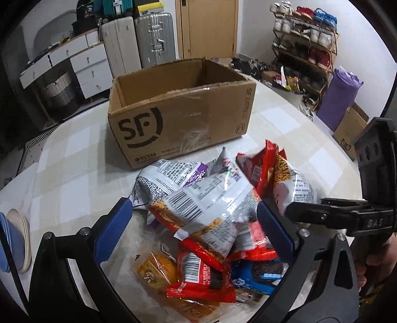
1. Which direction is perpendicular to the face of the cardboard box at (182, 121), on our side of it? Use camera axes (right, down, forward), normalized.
x=0.36, y=0.72, z=-0.60
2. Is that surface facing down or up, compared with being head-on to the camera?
down
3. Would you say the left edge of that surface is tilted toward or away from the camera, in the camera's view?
toward
